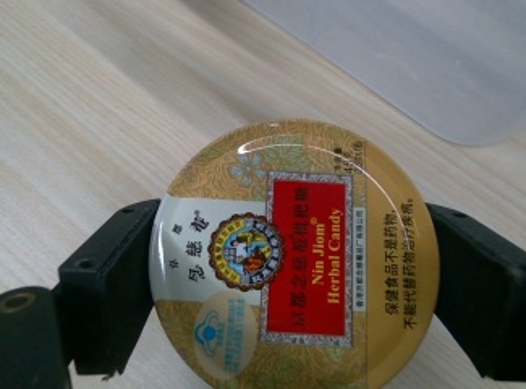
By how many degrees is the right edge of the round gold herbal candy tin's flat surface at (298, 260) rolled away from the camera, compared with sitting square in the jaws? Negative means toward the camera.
-2
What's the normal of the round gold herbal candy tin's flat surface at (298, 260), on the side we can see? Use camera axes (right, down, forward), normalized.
(0.01, -0.16, -0.99)
